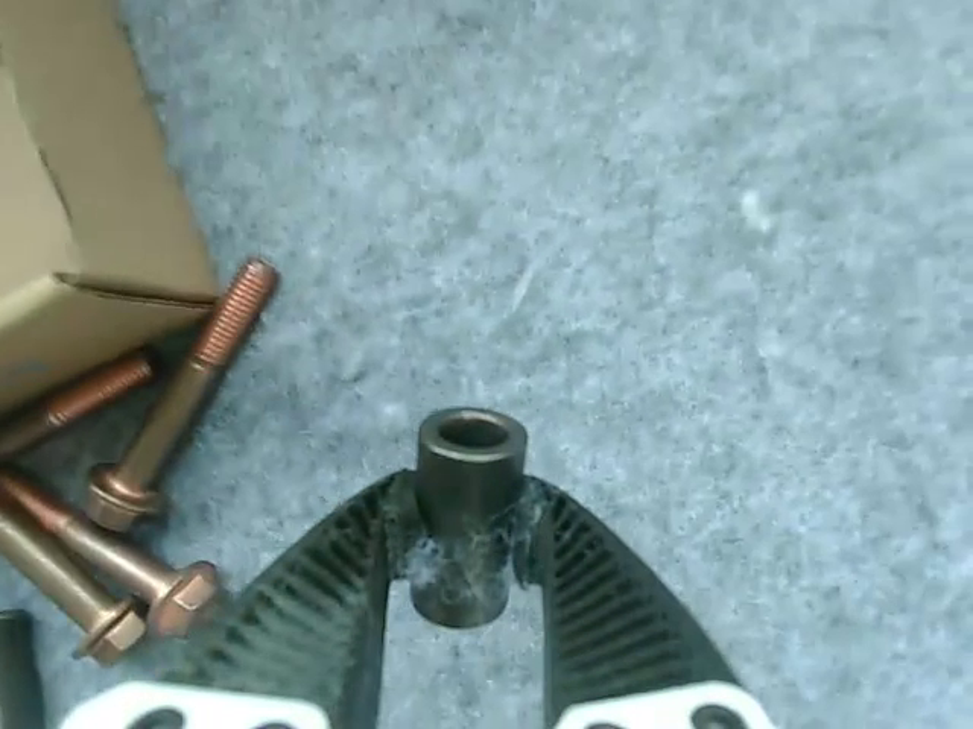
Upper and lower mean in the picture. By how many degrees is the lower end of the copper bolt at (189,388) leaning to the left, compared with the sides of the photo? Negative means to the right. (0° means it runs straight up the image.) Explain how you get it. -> Ends: lower (104,527); upper (266,262)
Result: 32
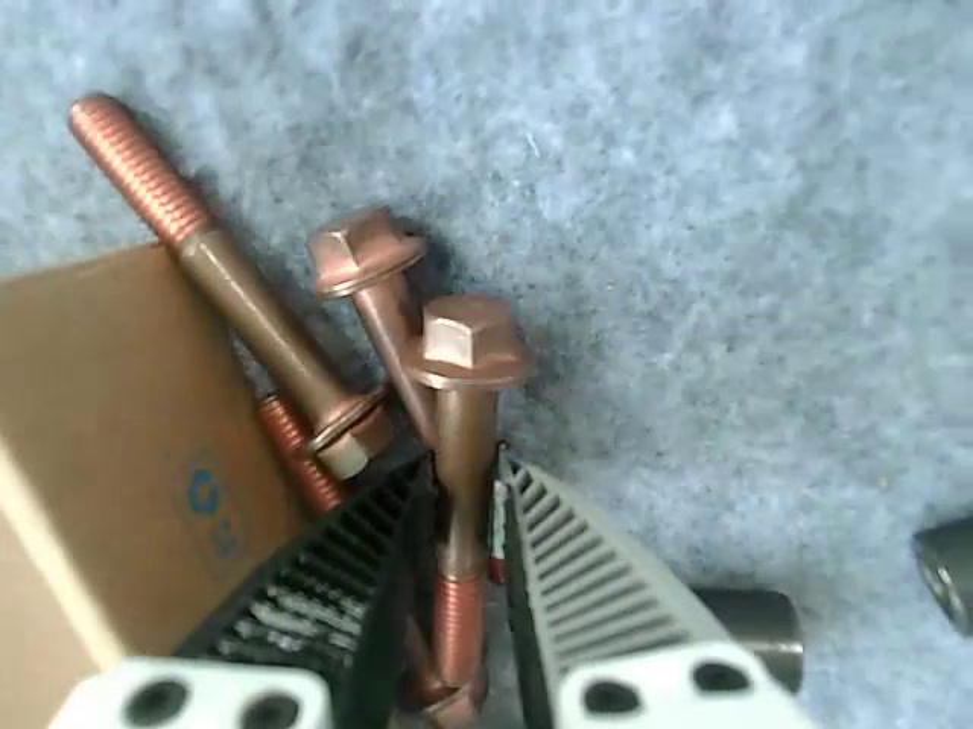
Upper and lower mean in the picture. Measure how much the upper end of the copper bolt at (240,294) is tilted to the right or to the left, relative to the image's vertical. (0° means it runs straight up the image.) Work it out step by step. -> Ends: upper (81,98); lower (373,459)
Result: Left by 39°.
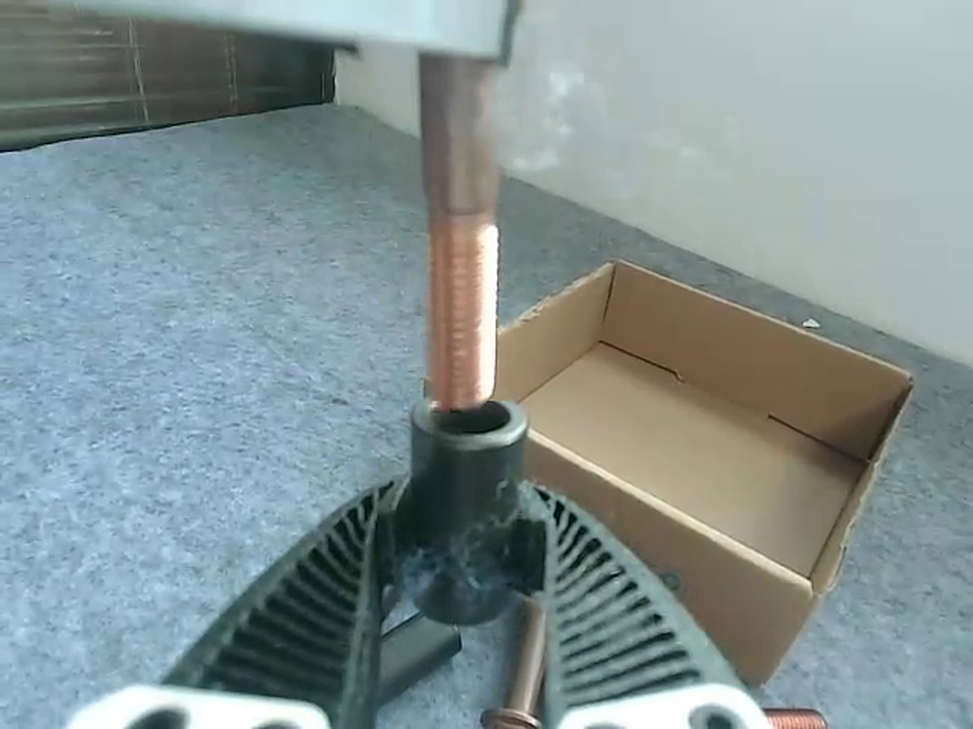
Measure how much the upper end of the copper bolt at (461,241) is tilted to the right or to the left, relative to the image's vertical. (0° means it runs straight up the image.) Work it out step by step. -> Ends: upper (461,56); lower (461,409)
Result: 0°.
